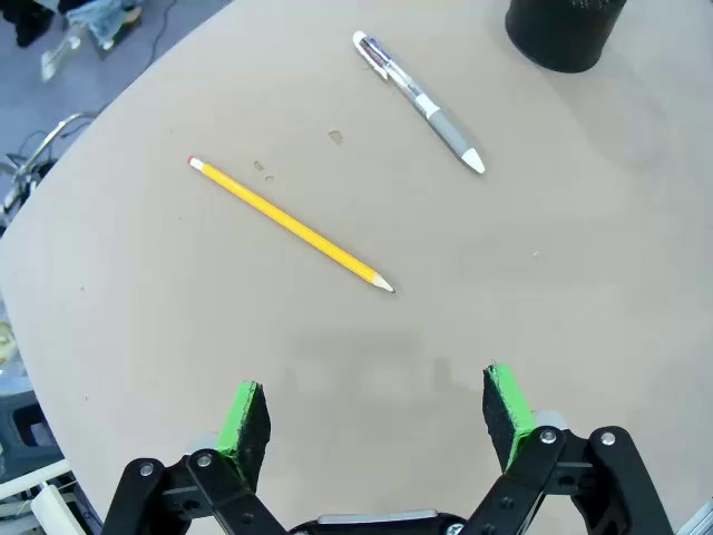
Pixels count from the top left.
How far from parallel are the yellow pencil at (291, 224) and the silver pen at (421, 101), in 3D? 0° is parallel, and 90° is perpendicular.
21°.
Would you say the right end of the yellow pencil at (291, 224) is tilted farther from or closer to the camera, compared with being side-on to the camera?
Closer.
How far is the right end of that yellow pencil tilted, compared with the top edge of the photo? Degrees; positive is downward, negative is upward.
33
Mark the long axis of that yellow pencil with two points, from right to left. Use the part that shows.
(394, 290) and (189, 158)
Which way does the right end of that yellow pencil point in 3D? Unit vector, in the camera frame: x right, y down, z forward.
(0.82, 0.53, -0.21)
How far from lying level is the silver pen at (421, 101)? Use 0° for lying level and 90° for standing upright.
0°.
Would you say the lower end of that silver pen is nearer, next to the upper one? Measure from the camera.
Yes.
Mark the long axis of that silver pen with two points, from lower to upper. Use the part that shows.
(483, 172) and (354, 34)
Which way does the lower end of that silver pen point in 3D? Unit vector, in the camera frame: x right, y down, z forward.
(0.57, 0.80, -0.19)
